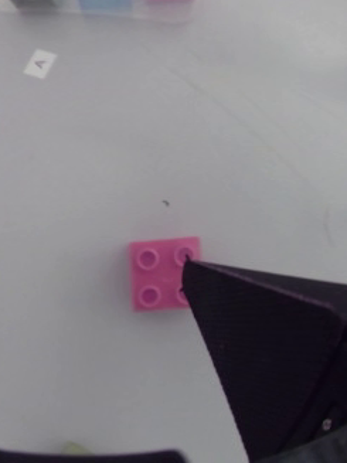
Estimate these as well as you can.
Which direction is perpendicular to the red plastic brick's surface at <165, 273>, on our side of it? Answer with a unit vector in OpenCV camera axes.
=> [0.08, -0.01, -1.00]
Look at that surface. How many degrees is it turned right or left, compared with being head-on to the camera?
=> 3 deg right
